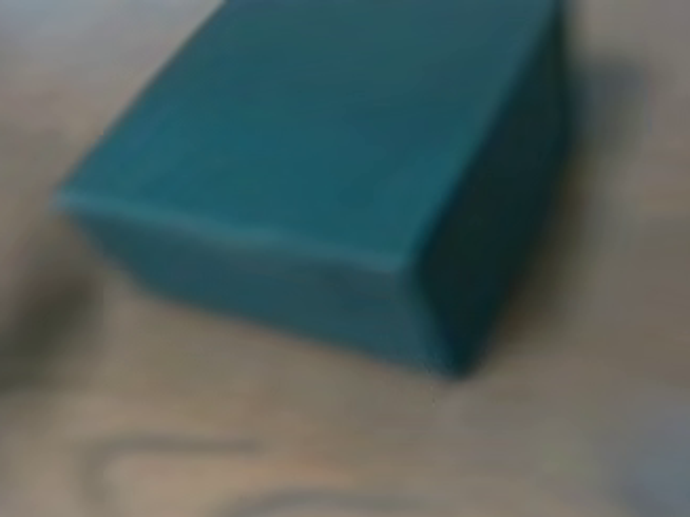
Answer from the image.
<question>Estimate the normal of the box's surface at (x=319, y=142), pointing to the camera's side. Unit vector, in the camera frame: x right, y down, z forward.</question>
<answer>[-0.32, -0.63, -0.71]</answer>
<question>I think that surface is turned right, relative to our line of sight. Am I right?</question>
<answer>No</answer>
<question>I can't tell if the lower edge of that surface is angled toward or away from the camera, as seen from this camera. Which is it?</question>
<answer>Toward</answer>
